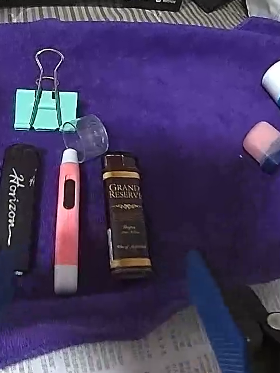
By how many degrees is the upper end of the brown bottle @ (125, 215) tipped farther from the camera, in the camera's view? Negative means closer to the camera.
25

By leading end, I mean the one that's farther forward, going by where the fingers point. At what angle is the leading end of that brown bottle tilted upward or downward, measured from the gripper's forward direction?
42 degrees up

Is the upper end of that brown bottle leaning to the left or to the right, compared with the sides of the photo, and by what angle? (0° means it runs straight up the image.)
7 degrees left

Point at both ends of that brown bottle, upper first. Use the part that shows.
(117, 151) and (132, 278)

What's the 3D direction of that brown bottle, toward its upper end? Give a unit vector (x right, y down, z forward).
[-0.13, -0.87, 0.47]

